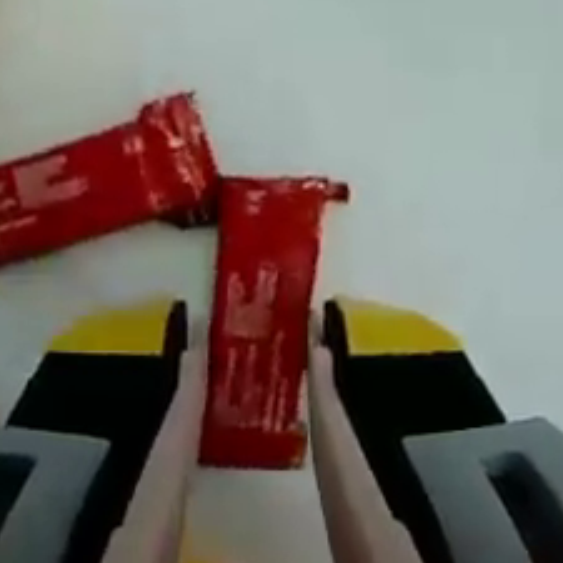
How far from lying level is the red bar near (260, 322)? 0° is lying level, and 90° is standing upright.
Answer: 4°
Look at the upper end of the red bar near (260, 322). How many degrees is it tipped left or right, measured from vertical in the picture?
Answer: Right by 4°
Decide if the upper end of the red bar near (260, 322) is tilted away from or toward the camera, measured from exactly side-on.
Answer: Toward the camera
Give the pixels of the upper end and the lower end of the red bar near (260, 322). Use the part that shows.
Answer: (270, 172) and (250, 470)
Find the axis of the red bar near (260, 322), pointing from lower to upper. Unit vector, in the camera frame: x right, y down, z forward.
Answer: [0.06, -0.99, -0.13]
